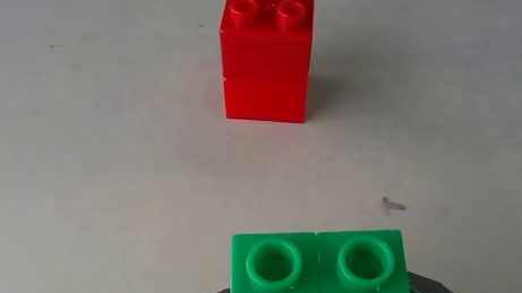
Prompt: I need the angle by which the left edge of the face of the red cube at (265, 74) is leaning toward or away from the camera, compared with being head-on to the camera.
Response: Away from the camera by 2 deg.

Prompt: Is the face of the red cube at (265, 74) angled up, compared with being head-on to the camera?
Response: Nope.

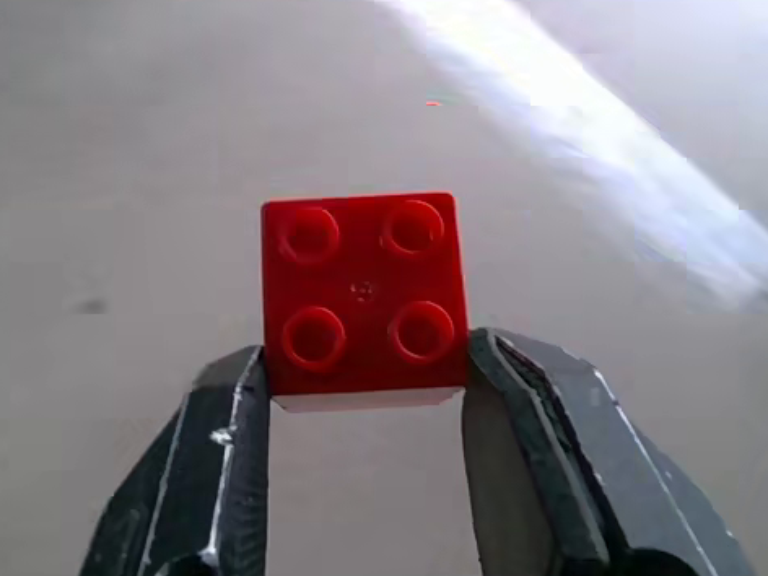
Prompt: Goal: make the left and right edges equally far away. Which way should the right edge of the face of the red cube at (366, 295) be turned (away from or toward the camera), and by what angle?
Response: Turn it toward the camera by 4 deg.

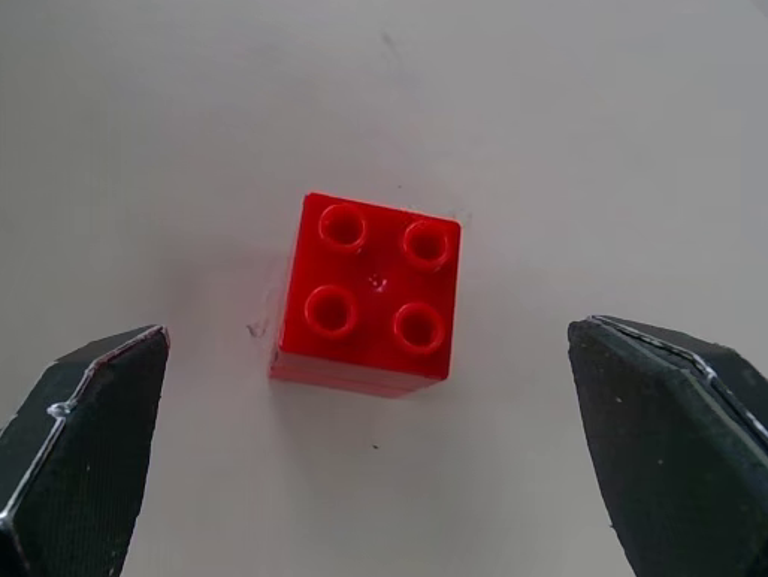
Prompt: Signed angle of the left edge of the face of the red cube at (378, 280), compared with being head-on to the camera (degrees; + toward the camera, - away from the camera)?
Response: 12

